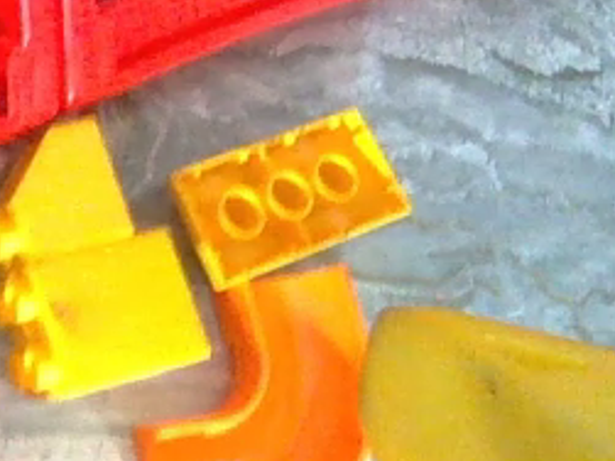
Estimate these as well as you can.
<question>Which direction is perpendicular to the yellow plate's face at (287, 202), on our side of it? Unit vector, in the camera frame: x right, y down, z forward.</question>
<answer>(0.48, -0.28, -0.83)</answer>
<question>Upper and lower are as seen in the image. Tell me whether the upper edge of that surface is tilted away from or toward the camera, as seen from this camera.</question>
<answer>Away from the camera.</answer>
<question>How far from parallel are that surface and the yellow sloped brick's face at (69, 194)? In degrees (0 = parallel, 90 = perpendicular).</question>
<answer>3°.</answer>
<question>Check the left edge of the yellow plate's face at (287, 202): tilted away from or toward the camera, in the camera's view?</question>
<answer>Toward the camera.</answer>
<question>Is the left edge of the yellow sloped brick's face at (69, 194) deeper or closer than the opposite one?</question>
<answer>Closer.</answer>
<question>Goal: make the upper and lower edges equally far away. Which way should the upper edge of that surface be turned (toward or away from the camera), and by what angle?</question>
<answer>Turn it toward the camera by 14°.</answer>
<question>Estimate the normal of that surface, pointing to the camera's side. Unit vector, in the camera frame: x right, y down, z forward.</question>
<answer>(0.49, -0.22, -0.84)</answer>
